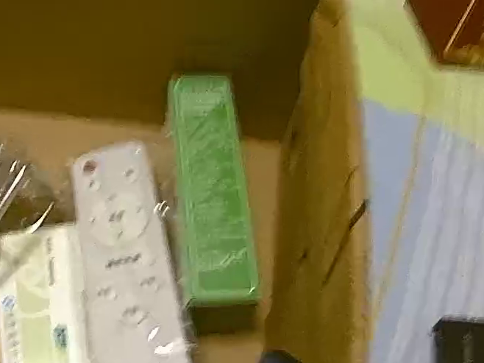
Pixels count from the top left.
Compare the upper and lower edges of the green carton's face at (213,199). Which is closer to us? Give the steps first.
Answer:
Normal (right, down, forward): x=0.14, y=-0.48, z=-0.87
Result: lower
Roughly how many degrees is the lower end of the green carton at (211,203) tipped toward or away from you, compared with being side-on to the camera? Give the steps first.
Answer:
Ends: lower (224,334); upper (194,73)
Axis, upper to lower (right, down, forward): x=0.13, y=0.87, z=-0.47
Result: 28 degrees toward
